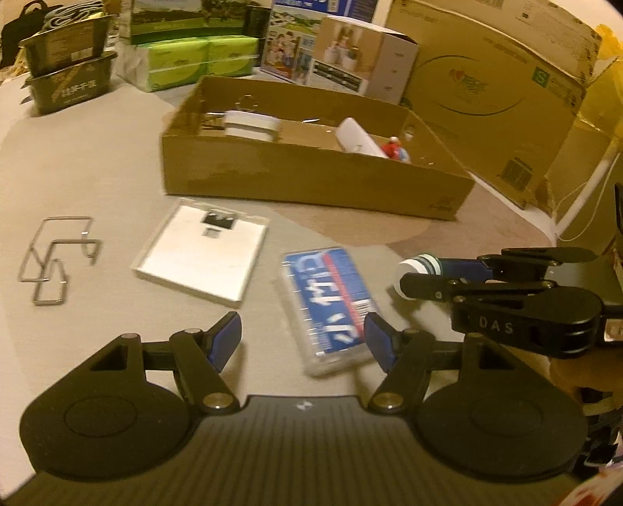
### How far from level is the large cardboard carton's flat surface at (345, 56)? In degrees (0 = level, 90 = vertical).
90 degrees

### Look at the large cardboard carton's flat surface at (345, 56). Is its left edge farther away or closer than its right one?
farther away

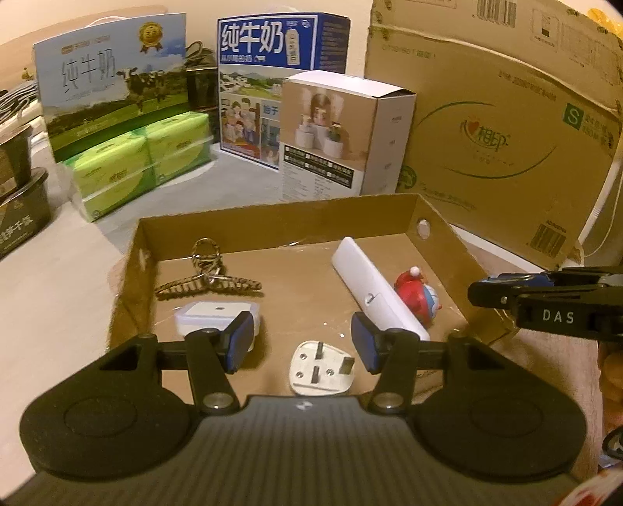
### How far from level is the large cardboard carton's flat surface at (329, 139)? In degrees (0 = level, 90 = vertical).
90 degrees

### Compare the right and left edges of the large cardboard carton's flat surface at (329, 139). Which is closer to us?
right

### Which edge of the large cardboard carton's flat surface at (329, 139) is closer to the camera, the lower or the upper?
upper

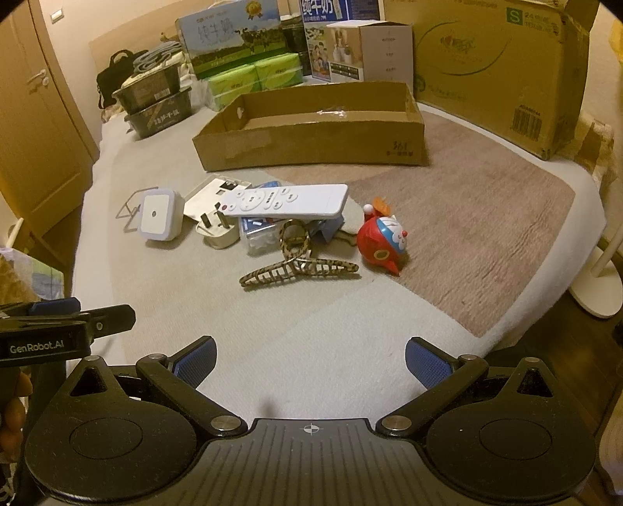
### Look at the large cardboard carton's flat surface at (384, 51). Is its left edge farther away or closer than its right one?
closer

